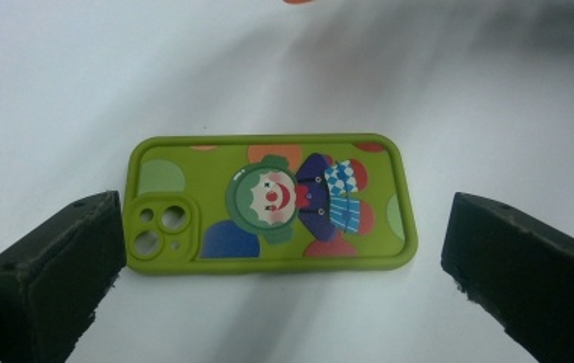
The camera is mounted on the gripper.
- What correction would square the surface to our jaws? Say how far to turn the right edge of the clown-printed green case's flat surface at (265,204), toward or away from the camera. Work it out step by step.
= Normal (right, down, forward): x=0.09, y=-0.38, z=-0.92
Line between the fingertips: x=0.99, y=0.00, z=0.10
Result: 0°.
